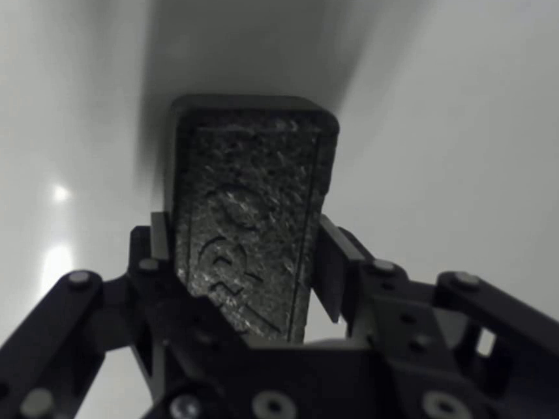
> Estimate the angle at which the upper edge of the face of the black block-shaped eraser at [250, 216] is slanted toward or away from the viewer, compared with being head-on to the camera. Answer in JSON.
{"direction": "toward", "degrees": 21}
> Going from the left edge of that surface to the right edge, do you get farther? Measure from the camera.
yes
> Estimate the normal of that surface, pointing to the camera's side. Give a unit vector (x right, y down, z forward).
x=0.29, y=0.34, z=-0.89
